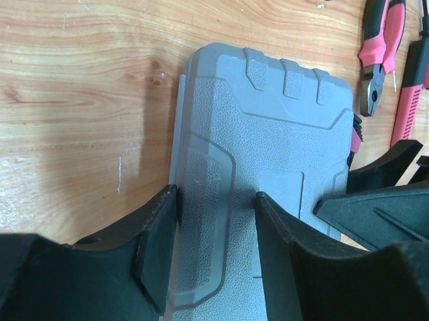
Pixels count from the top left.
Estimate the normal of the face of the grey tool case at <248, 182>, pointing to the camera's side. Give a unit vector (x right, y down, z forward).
[0.41, 0.02, -0.91]
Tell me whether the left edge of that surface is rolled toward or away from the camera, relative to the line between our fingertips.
Toward.
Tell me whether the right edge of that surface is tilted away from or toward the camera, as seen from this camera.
Away.
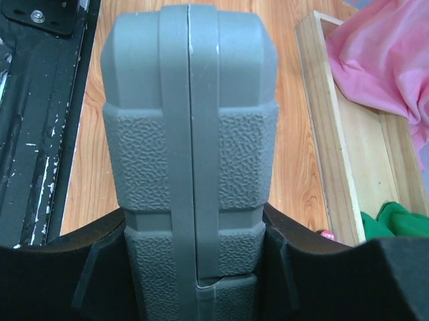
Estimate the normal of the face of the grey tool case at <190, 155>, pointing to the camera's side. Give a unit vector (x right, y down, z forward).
[0.07, 0.33, -0.94]
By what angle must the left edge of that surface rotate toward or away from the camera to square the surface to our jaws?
Turn it away from the camera by 4 degrees.
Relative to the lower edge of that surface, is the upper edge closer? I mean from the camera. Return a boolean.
True
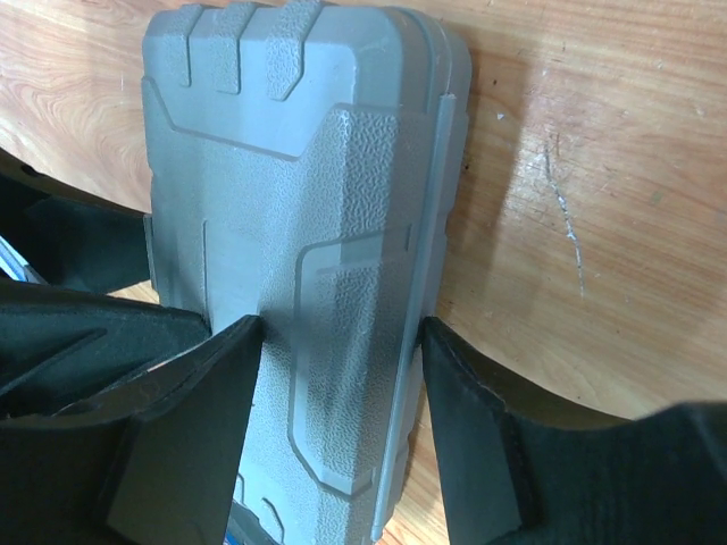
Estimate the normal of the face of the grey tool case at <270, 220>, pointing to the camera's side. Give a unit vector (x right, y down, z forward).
[-0.65, 0.24, -0.72]
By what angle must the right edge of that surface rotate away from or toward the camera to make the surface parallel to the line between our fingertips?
Turn it away from the camera by 41 degrees.
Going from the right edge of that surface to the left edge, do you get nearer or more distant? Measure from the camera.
More distant.
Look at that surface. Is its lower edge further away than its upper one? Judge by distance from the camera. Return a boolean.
True
